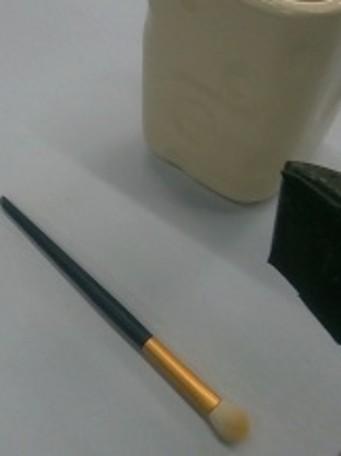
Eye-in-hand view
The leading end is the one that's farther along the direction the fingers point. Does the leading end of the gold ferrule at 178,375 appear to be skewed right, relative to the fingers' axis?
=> No.
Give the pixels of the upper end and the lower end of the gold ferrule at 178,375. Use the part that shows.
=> 146,342 and 212,409
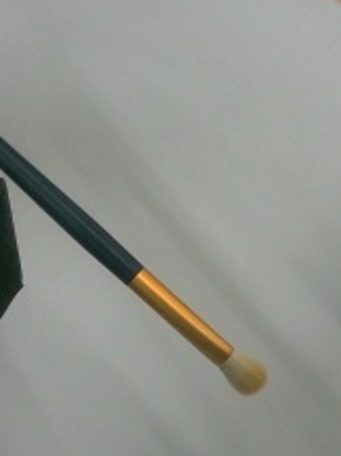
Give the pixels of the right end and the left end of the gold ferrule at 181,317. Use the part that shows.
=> 227,359 and 136,276
